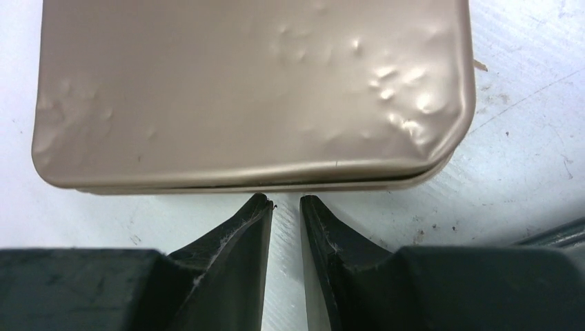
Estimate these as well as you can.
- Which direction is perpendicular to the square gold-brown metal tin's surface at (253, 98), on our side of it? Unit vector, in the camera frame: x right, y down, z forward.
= [-0.21, -0.08, -0.97]
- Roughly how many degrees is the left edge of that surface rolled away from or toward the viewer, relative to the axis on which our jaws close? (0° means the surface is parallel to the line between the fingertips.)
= Away by 13 degrees.
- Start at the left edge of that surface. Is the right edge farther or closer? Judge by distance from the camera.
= Closer.
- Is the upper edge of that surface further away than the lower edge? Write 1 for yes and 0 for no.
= 1
